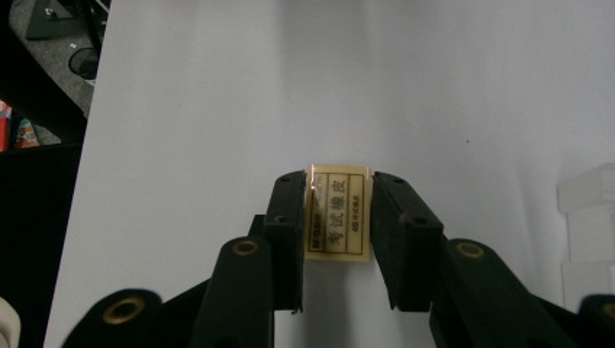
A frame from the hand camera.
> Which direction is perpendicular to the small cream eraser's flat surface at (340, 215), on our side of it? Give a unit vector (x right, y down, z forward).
x=-0.06, y=-0.19, z=-0.98
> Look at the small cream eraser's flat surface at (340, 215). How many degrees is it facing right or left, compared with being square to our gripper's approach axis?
5° left
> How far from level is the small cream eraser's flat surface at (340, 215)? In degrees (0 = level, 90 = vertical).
7°
